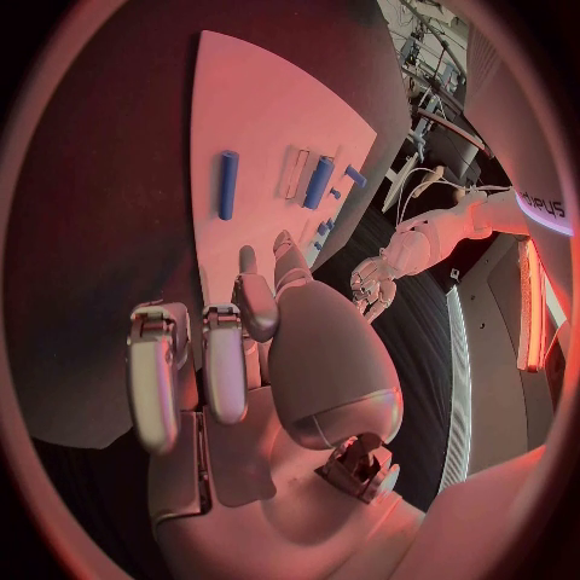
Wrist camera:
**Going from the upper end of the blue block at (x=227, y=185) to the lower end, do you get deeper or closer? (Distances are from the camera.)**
deeper

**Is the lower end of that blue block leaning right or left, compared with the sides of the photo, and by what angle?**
5 degrees left

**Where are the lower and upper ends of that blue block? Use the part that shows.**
(x=225, y=219) and (x=231, y=151)

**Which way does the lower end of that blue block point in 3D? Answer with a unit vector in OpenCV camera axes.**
x=-0.32, y=0.58, z=0.75

